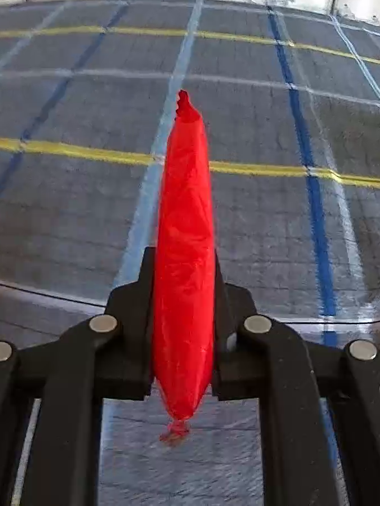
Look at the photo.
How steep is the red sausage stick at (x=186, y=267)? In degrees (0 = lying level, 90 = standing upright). 5 degrees
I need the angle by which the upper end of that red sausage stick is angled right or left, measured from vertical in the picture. right by 2 degrees
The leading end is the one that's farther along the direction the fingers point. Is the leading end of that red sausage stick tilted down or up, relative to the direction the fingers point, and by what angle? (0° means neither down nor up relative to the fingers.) up by 35 degrees
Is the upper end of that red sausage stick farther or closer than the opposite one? farther
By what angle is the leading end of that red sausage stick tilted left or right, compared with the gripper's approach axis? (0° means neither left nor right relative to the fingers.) right by 2 degrees
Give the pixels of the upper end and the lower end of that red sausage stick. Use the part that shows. (x=189, y=90) and (x=180, y=440)
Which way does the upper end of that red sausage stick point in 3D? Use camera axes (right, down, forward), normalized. (0.02, -0.90, 0.43)
